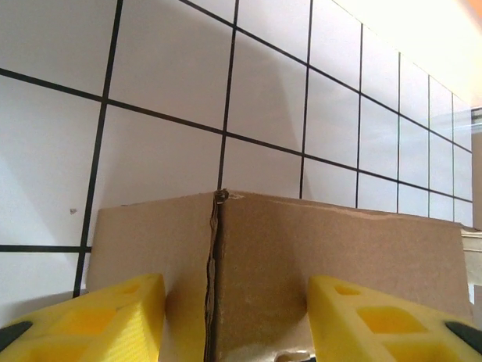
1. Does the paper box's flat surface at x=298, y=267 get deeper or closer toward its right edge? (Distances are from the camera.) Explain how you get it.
Normal (right, down, forward): x=0.56, y=-0.15, z=-0.81
Result: Deeper.
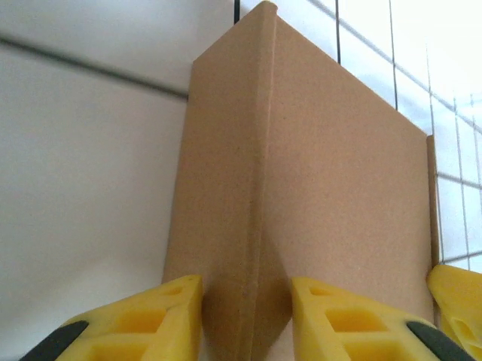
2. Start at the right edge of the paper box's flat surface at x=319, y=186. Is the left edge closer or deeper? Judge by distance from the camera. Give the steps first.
Normal (right, down, forward): x=0.65, y=-0.10, z=-0.76
Result: Closer.
